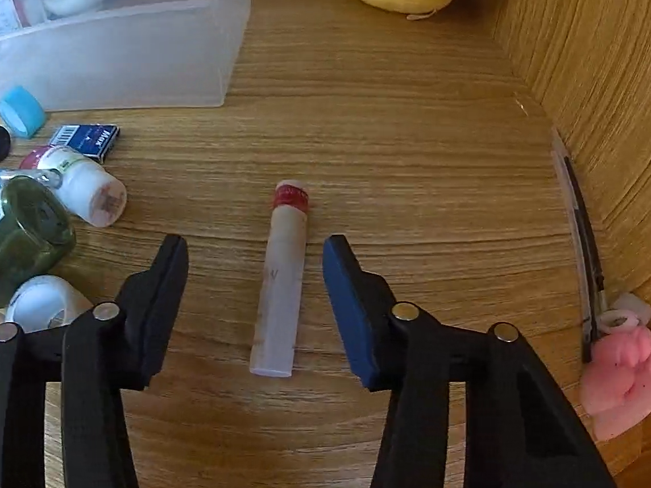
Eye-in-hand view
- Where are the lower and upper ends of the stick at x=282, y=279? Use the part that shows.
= x=269, y=377 and x=292, y=180
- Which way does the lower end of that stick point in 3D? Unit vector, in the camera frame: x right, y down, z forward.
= (-0.03, 0.90, -0.44)
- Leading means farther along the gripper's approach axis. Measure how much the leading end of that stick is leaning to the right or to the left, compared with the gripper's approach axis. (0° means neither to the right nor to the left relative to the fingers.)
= 10 degrees right.
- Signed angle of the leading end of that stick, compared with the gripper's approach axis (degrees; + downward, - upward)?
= -36
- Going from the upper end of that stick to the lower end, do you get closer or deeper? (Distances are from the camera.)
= Closer.
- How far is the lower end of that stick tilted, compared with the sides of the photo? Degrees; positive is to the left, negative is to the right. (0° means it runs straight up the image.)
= 7
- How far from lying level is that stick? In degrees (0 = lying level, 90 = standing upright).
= 3 degrees.
